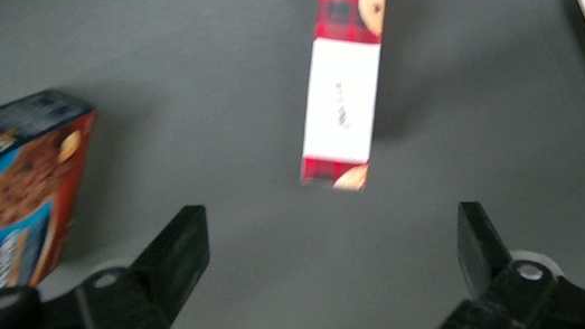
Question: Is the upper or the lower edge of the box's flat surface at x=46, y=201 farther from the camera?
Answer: The lower edge

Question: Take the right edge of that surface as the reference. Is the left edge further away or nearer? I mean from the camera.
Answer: Nearer

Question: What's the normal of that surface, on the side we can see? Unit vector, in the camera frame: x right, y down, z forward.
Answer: [0.94, 0.33, -0.06]

